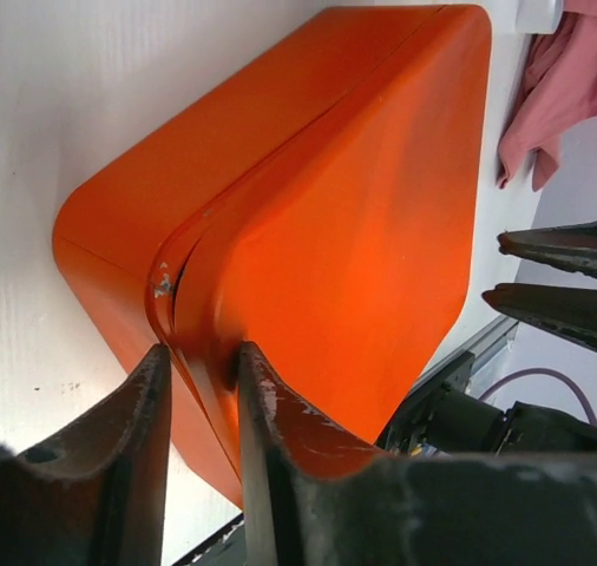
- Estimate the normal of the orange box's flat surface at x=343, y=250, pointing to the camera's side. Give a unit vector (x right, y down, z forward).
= (0.82, 0.30, -0.50)
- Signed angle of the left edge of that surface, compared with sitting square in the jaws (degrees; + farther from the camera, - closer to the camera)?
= -46
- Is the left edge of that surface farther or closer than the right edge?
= Closer
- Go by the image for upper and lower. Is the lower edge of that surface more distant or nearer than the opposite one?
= More distant
